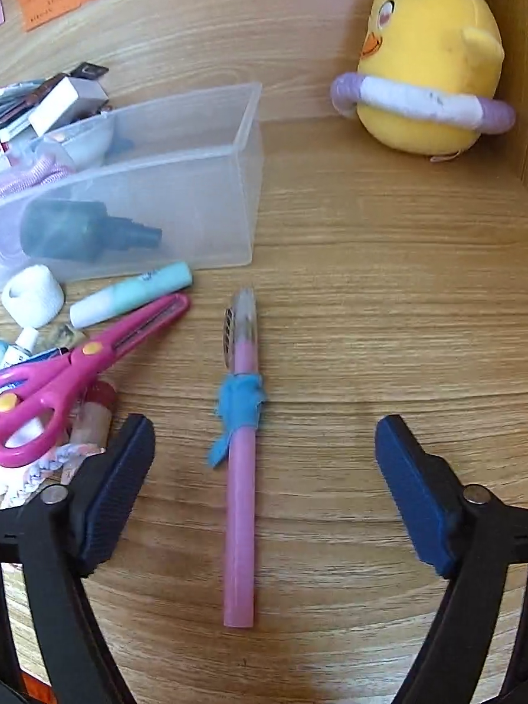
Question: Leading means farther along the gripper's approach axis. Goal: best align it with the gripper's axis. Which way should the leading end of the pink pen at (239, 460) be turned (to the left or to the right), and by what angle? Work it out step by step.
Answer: Ends: upper (242, 287); lower (240, 628)
Axis, lower to upper (right, down, forward): x=-0.02, y=-0.81, z=0.58
Fingers: x=-0.01, y=-0.32, z=0.95
Result: Turn it 2 deg right

